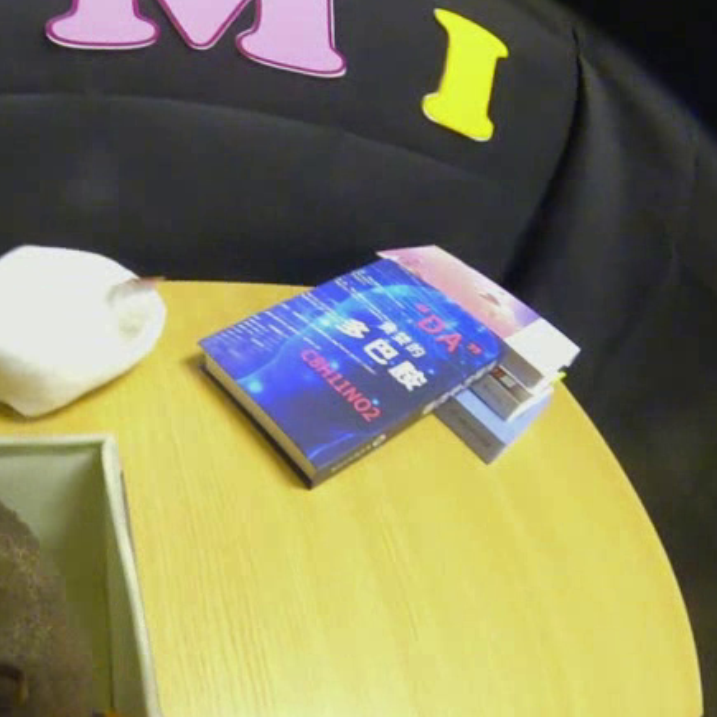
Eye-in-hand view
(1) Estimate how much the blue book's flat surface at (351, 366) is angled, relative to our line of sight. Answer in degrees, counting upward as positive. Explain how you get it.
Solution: Normal (right, down, forward): (0.19, -0.66, -0.73)
Result: 41
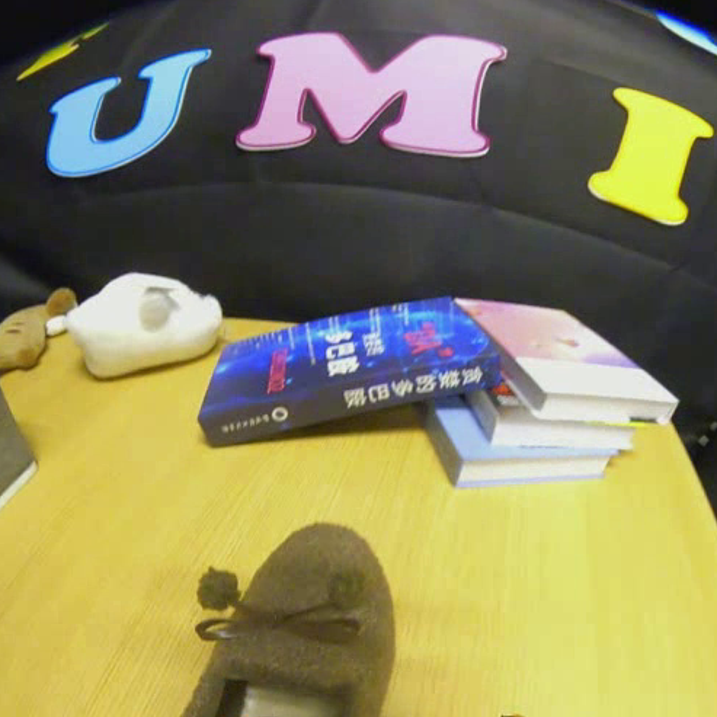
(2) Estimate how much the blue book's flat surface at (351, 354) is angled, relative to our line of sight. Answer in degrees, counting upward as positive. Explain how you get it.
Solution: Normal (right, down, forward): (-0.20, -0.86, -0.47)
Result: 62
